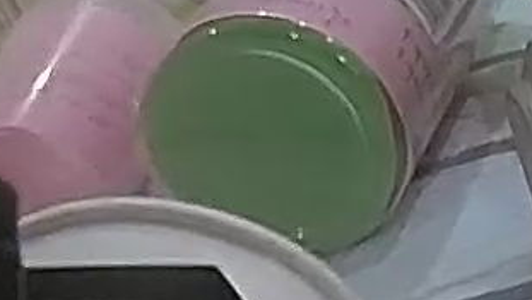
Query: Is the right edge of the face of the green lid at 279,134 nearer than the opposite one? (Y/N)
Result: Y
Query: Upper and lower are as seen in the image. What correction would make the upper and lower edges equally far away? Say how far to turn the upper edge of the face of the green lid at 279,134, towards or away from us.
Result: Turn it 26° away from us.
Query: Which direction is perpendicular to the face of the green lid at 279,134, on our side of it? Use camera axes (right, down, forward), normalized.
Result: (-0.34, 0.43, -0.83)
